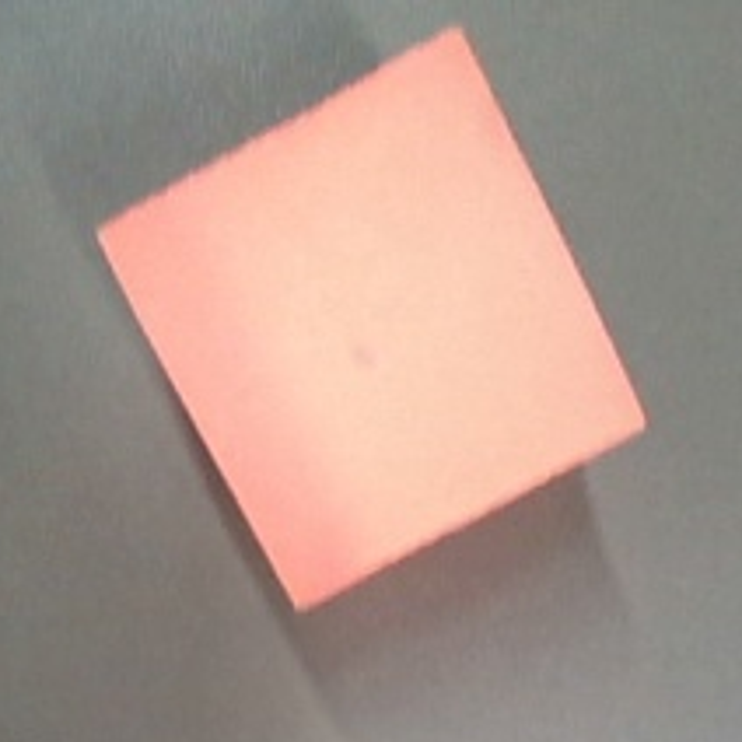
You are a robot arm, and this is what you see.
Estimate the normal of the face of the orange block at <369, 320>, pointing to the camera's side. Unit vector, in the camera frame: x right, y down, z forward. (0.03, -0.10, -0.99)
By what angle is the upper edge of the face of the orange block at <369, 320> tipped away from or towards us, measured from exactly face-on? 8° away from us
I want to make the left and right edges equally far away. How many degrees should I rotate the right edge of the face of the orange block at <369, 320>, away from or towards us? turn it 2° towards us
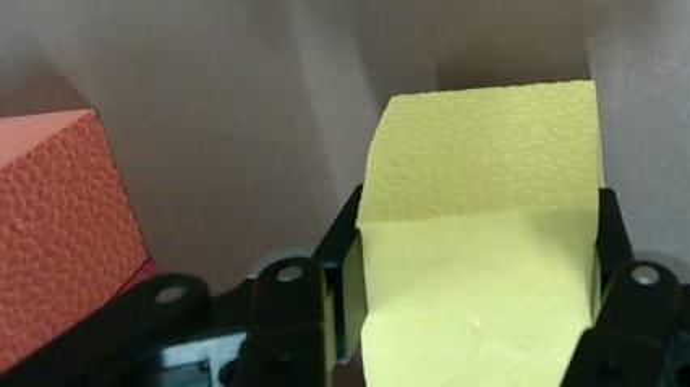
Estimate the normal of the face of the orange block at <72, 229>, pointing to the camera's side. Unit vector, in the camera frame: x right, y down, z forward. (0.89, 0.03, -0.45)
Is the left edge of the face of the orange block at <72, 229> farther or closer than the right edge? closer
